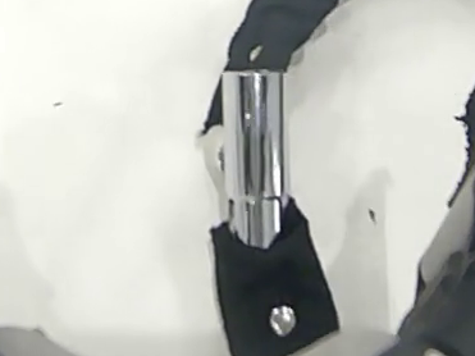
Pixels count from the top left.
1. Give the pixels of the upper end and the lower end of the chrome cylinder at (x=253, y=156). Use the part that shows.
(x=252, y=71) and (x=255, y=247)
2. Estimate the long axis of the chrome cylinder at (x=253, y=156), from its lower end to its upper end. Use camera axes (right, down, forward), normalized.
(0.00, -0.99, -0.14)
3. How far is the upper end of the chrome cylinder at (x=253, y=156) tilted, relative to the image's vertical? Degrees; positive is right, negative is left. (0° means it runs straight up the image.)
-1
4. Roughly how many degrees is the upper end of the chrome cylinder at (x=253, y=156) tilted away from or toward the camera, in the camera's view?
toward the camera by 6°
